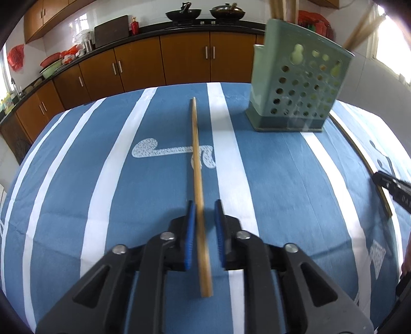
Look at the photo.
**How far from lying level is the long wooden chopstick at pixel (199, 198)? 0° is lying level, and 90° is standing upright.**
0 degrees

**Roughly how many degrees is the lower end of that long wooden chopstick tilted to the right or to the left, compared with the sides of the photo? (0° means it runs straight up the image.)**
4 degrees to the right

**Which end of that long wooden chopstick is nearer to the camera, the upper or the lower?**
The lower end

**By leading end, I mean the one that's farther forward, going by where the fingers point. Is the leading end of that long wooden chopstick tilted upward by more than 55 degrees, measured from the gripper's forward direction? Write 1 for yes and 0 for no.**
0

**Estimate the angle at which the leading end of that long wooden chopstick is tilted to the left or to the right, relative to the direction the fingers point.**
5 degrees to the left

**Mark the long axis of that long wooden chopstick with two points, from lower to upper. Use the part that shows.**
(206, 297) and (193, 97)

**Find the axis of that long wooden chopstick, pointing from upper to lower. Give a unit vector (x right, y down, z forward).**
x=0.08, y=0.78, z=-0.63

